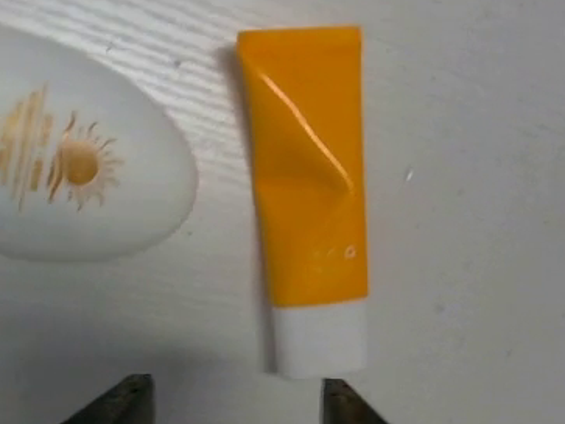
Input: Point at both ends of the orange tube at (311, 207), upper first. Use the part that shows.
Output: (296, 25) and (325, 374)
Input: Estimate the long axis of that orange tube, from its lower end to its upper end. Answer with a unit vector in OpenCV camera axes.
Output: [-0.10, -0.99, -0.06]
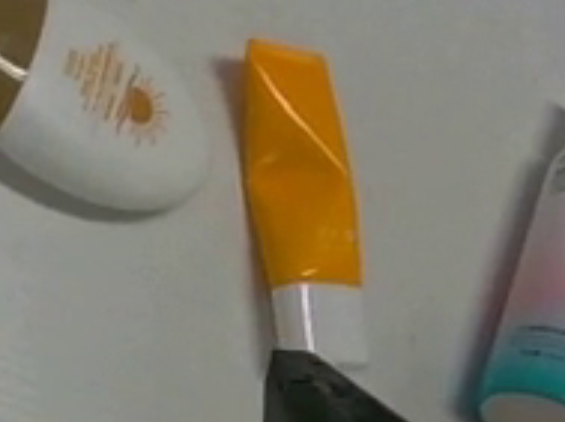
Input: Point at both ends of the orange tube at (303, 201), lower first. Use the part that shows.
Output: (328, 367) and (278, 36)
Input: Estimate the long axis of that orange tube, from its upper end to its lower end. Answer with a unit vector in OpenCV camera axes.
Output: [0.14, 0.96, -0.25]
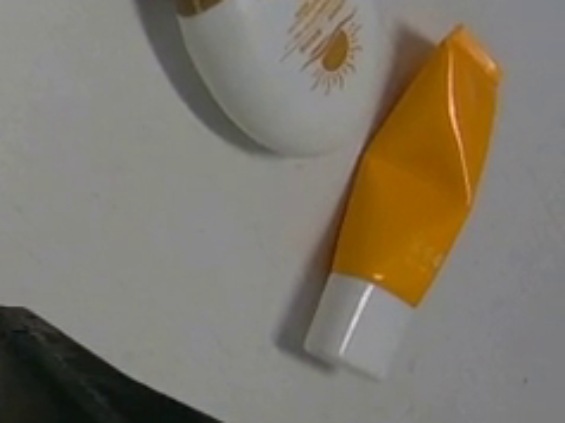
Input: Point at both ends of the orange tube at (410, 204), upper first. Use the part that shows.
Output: (480, 30) and (344, 366)
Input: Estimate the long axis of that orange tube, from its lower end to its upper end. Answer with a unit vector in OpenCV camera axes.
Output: [0.33, -0.92, 0.19]
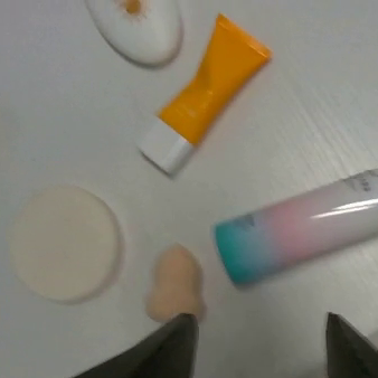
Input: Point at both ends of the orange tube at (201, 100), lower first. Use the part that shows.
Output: (156, 165) and (249, 31)
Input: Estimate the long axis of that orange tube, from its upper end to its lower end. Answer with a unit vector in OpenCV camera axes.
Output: [-0.58, 0.82, 0.01]
